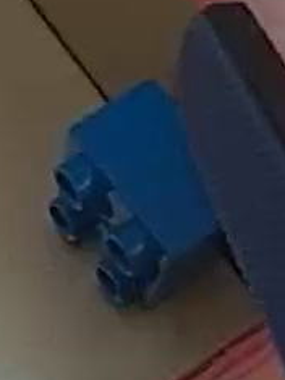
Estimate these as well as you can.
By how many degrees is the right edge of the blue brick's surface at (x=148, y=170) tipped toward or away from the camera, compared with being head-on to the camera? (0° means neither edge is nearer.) 10° away
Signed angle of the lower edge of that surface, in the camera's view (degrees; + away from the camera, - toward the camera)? -25
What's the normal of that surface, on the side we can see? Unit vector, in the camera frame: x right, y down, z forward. (0.16, -0.40, -0.90)
